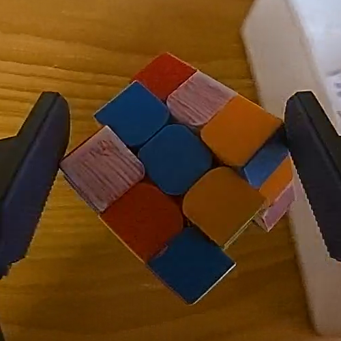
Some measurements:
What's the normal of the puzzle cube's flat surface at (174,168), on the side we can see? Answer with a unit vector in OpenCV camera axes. x=-0.09, y=-0.08, z=-0.99
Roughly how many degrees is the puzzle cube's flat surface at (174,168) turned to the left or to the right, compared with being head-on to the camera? 5 degrees left.
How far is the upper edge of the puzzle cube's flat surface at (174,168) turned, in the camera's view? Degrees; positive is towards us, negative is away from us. -5
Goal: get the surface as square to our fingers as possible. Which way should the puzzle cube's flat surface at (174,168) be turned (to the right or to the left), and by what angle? Turn it 8 degrees right.
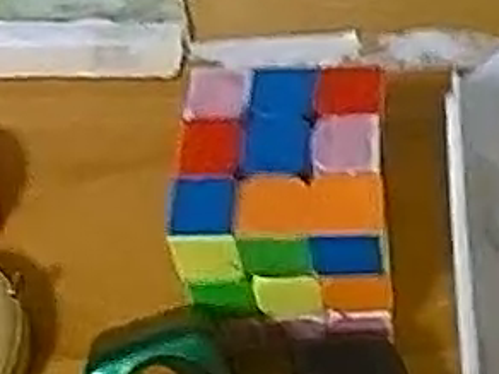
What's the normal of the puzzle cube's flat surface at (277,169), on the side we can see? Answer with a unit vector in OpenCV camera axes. x=-0.15, y=-0.60, z=-0.79
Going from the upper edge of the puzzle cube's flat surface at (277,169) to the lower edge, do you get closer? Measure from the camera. Yep.
